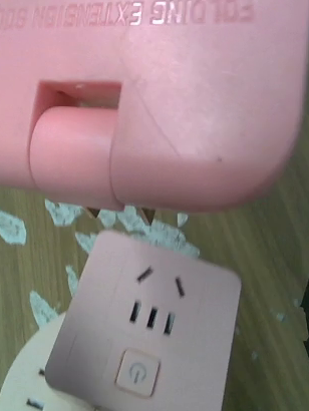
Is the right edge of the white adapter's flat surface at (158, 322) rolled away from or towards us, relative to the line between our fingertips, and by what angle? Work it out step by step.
Normal (right, down, forward): x=0.17, y=-0.46, z=-0.87
Line between the fingertips: x=1.00, y=-0.01, z=0.06
Result: away by 7 degrees
